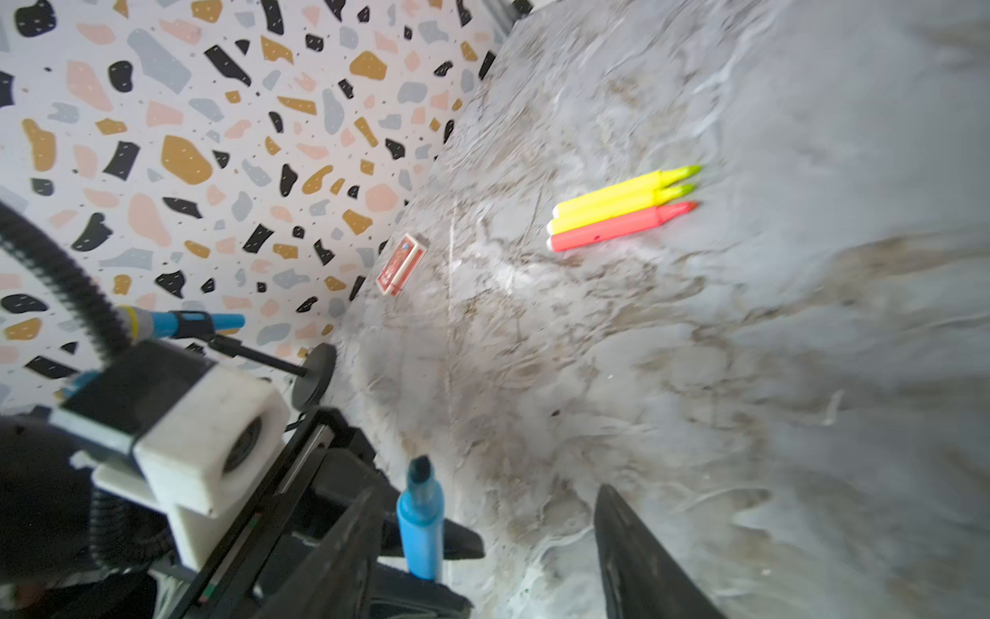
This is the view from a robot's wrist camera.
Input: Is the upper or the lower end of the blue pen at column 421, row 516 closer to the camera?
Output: Upper.
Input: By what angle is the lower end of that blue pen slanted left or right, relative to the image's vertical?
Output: 2° right.
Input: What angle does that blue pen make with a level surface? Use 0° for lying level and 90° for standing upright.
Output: 40°.
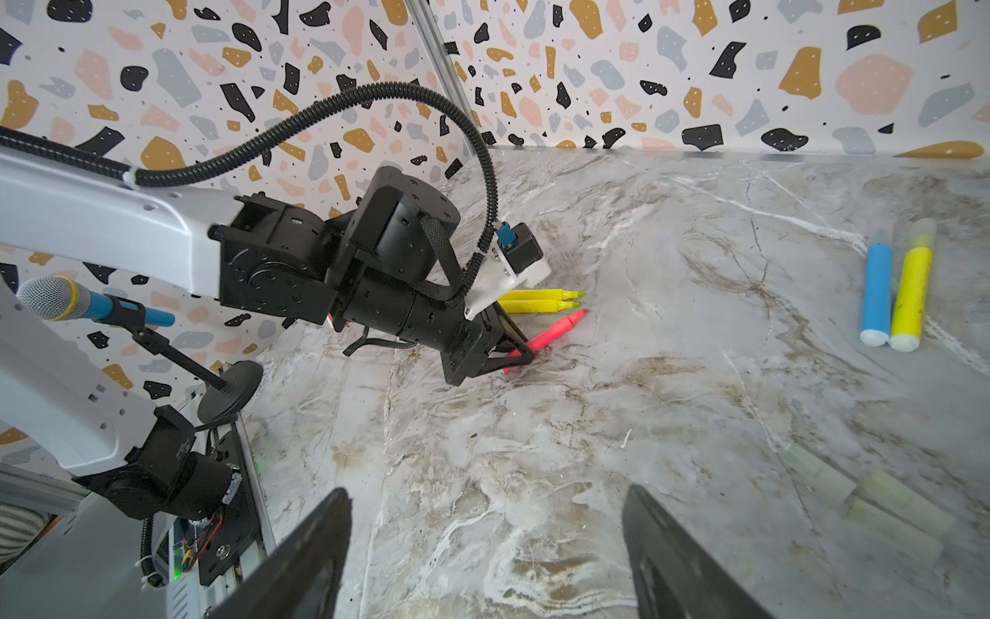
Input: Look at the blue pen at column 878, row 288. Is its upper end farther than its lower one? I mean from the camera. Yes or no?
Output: Yes.
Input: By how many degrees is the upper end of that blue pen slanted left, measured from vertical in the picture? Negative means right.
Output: -2
